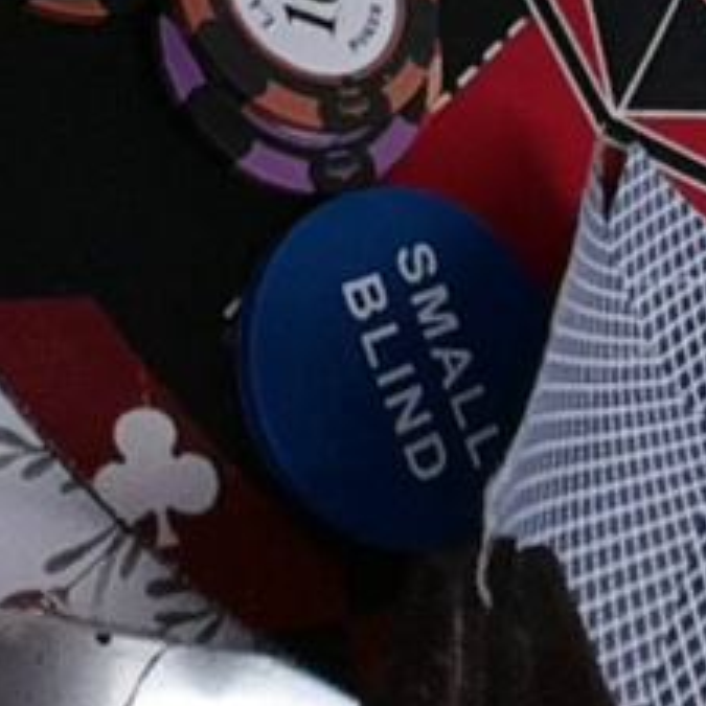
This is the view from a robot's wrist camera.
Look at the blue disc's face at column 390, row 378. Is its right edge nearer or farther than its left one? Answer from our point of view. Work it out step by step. Normal (right, down, forward): x=0.51, y=-0.13, z=-0.85
Result: farther
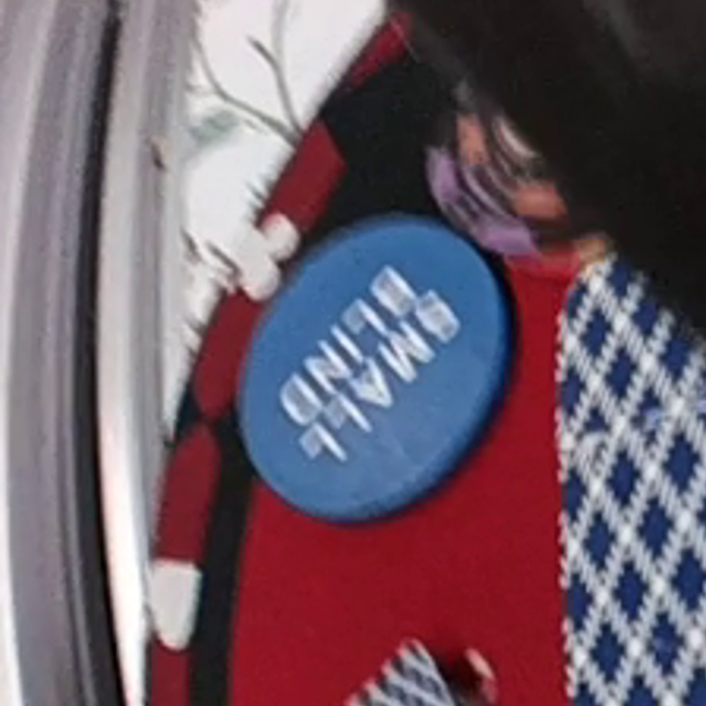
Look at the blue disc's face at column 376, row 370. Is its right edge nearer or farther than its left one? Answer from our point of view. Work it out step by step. Normal (right, down, forward): x=-0.49, y=-0.37, z=-0.79
Result: nearer
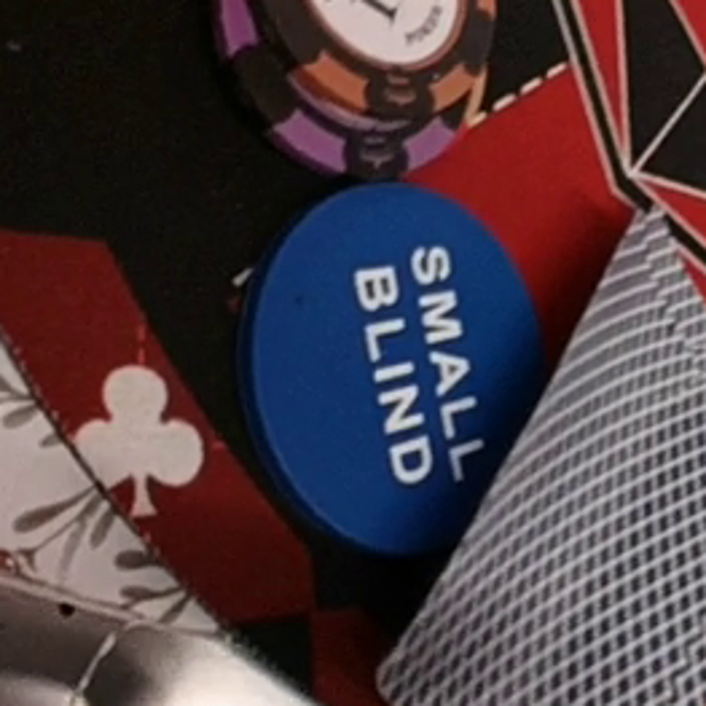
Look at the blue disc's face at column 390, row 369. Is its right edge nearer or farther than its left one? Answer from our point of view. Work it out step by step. Normal (right, down, forward): x=0.56, y=-0.10, z=-0.82
Result: farther
